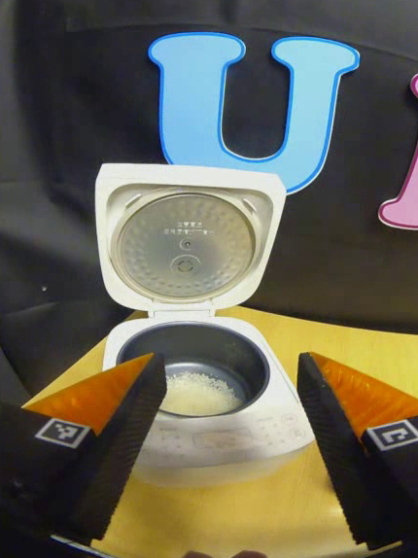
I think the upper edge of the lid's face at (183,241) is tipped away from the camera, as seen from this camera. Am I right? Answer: no
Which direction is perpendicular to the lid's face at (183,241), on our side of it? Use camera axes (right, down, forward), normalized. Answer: [0.17, 0.65, -0.74]
